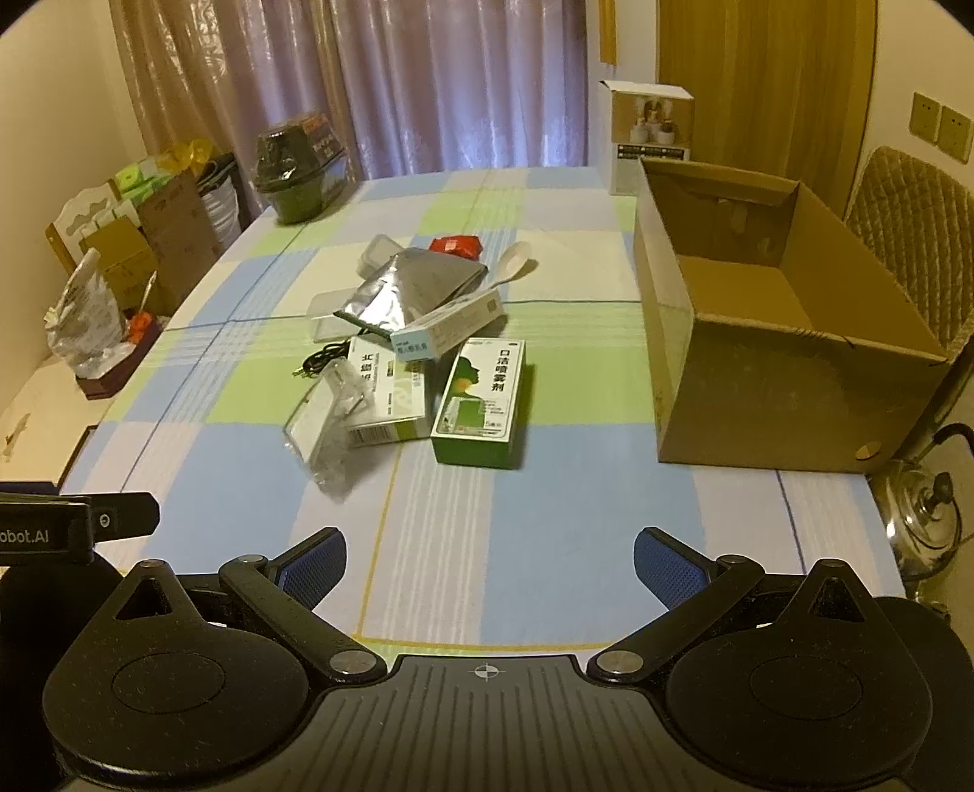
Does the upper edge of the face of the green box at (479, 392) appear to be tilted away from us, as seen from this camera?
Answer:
Yes
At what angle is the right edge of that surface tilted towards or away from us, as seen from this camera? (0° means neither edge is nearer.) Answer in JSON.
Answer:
{"direction": "towards", "degrees": 8}
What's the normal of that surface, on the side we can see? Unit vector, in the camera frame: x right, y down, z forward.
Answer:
x=-0.08, y=-0.71, z=-0.70
